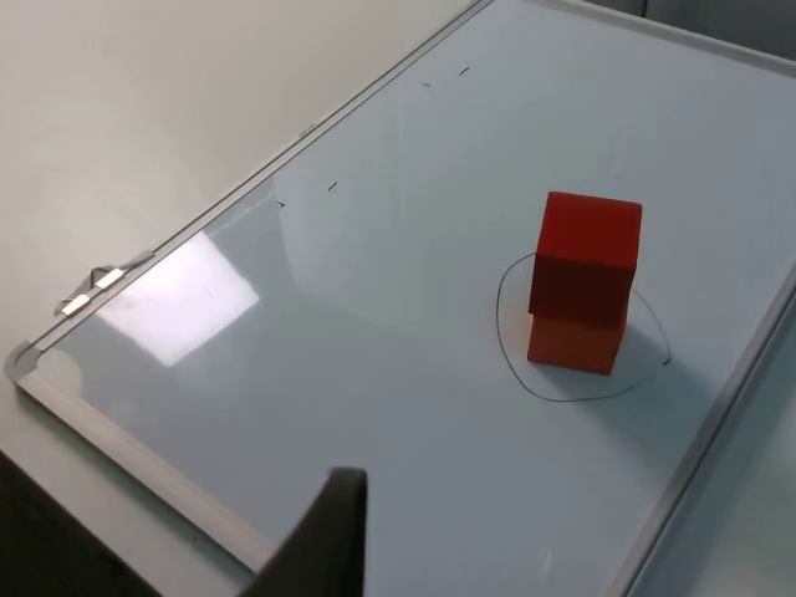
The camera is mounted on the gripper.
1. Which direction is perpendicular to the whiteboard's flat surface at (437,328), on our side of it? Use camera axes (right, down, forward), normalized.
x=-0.06, y=-0.67, z=-0.74
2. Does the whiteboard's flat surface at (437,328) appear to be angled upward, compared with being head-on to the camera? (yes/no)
Yes
